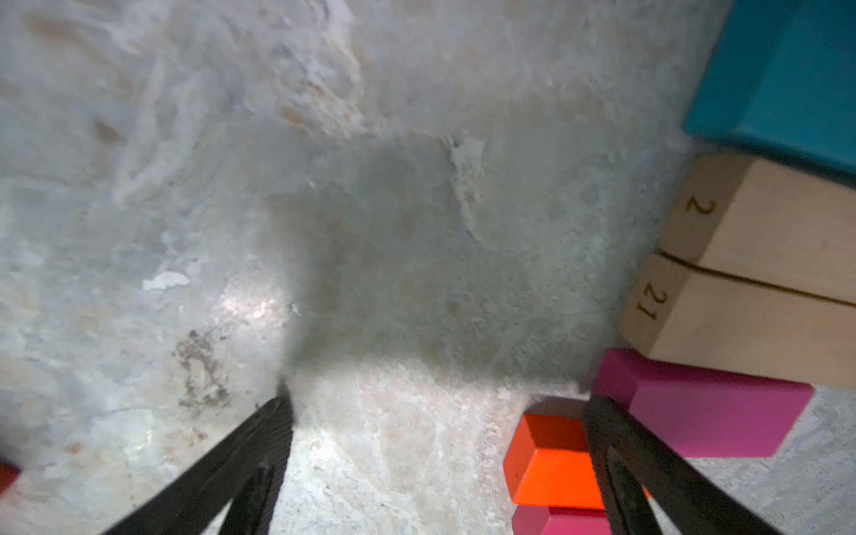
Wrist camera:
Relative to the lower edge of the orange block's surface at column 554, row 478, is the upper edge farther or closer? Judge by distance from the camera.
closer
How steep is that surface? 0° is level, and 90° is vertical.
2°
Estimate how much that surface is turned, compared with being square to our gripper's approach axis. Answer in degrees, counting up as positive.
7
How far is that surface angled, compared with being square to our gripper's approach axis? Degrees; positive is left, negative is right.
-5
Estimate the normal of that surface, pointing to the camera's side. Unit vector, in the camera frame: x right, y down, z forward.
(0.06, 0.34, -0.94)
